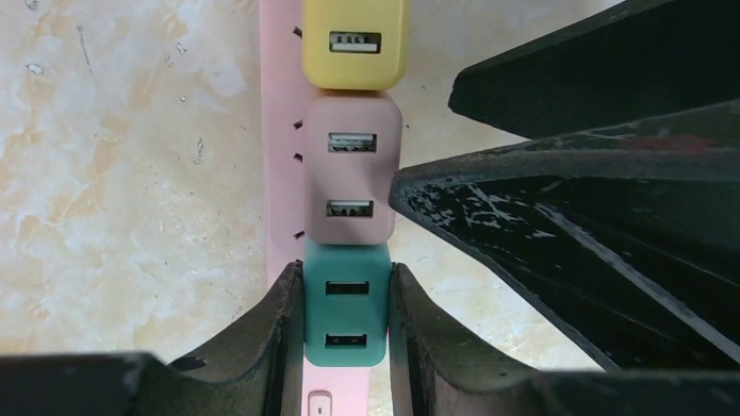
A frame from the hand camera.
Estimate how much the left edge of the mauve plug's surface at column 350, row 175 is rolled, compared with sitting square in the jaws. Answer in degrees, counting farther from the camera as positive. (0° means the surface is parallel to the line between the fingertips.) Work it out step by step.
Normal (right, down, forward): [0.08, 0.34, -0.94]
Line between the fingertips: [1.00, 0.00, 0.04]
Result: -2
